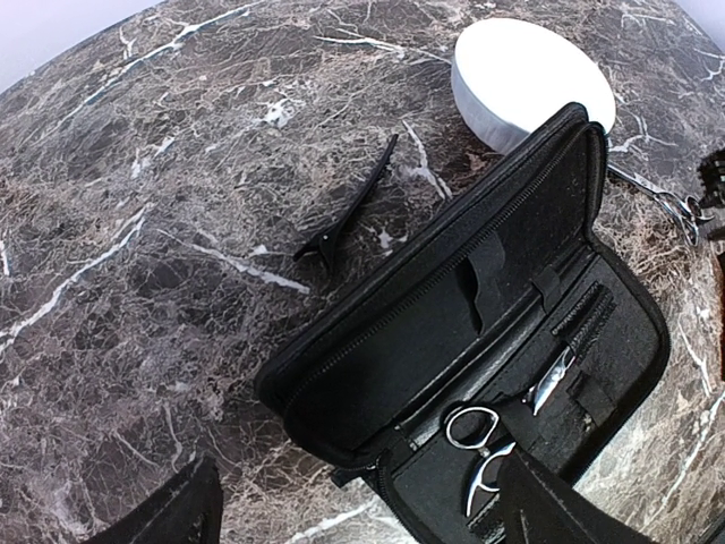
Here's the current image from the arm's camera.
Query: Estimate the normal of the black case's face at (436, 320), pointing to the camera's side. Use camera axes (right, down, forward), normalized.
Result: x=0.56, y=0.47, z=-0.69
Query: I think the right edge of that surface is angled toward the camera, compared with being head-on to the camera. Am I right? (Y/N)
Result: N
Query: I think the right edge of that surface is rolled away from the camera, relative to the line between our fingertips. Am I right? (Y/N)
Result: Y
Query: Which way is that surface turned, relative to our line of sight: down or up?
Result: down
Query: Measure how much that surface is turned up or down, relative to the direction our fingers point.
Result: down by 11 deg
